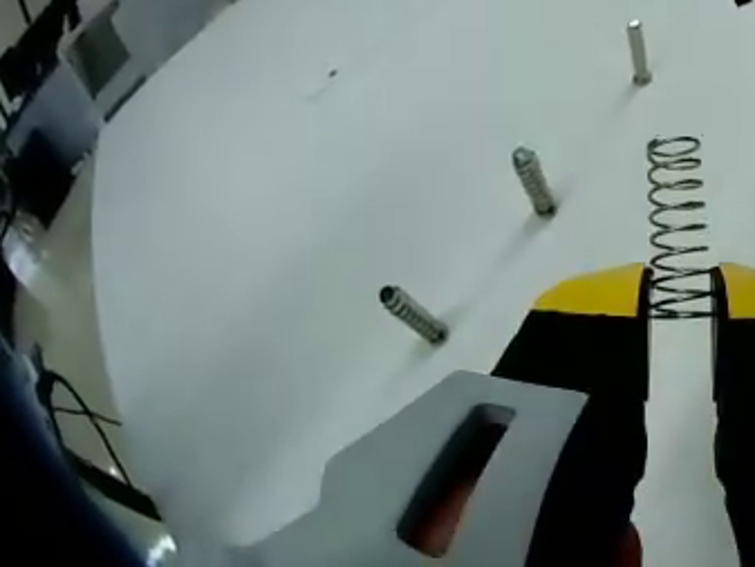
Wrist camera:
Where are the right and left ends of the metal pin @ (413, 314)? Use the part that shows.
(445, 340) and (383, 288)
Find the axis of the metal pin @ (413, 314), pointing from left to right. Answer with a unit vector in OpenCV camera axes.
x=0.53, y=0.47, z=0.70
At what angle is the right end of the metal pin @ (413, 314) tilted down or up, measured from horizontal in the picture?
40 degrees down
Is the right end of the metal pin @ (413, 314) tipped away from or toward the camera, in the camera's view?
away from the camera
